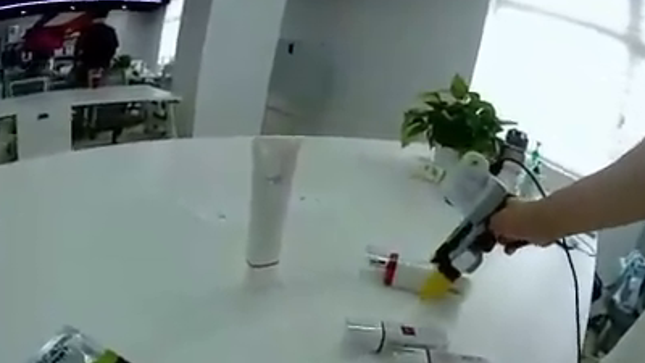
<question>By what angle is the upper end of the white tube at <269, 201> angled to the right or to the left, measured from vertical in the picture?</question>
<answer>6 degrees to the right</answer>
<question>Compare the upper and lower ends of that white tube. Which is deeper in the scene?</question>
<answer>the lower end</answer>
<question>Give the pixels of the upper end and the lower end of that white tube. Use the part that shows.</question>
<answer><277, 135> and <263, 268></answer>
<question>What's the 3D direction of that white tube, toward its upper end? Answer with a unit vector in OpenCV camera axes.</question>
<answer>[0.16, -0.95, -0.28]</answer>
